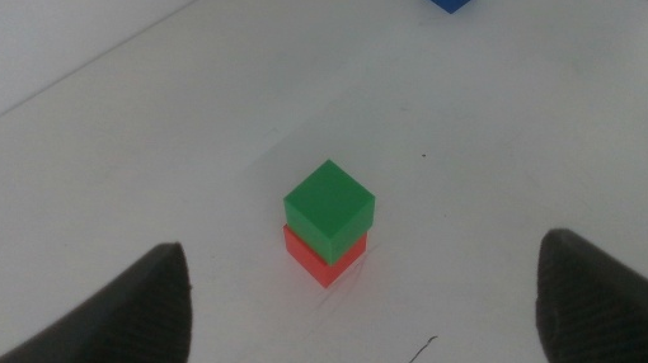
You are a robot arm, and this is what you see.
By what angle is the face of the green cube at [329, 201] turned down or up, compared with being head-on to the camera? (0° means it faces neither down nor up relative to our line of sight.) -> 23° up
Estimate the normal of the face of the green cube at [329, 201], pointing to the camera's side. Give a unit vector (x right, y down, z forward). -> (-0.01, -0.43, -0.90)
